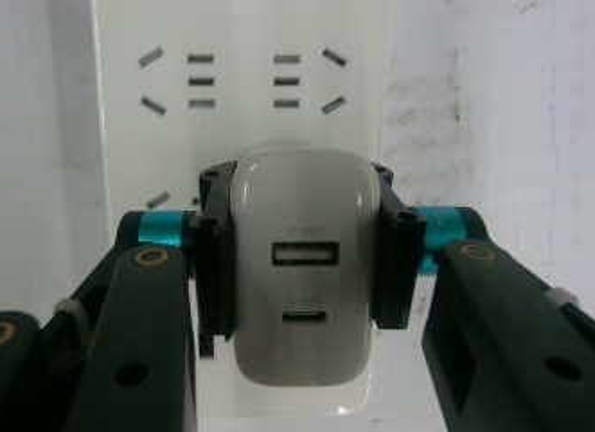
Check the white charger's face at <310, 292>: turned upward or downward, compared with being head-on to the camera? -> down
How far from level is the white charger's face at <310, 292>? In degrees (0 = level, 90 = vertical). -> 3 deg
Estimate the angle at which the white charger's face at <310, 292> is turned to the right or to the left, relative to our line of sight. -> 7 deg right
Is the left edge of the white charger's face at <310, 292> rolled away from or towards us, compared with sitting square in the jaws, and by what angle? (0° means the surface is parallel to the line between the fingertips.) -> 1 deg away
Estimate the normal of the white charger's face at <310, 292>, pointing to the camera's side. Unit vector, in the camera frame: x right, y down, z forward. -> (0.09, 0.21, -0.97)
